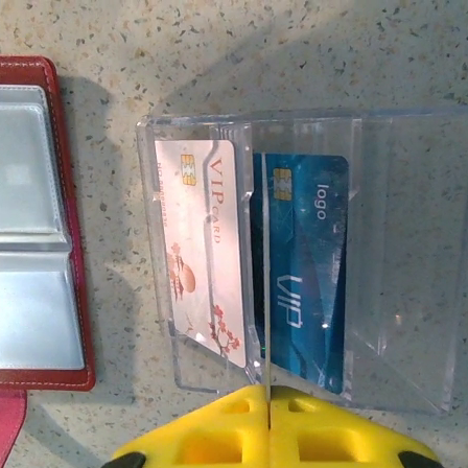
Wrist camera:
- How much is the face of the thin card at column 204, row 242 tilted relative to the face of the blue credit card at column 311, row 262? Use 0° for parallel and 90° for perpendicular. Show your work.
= Normal (right, down, forward): (-0.70, 0.20, -0.69)
Other normal: (-0.55, 0.24, -0.80)
Result: 11 degrees
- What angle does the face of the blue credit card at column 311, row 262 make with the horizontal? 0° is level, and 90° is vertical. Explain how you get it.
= Normal (right, down, forward): (-0.55, 0.24, -0.80)
Up: (-0.10, 0.26, -0.96)
Result: 28 degrees
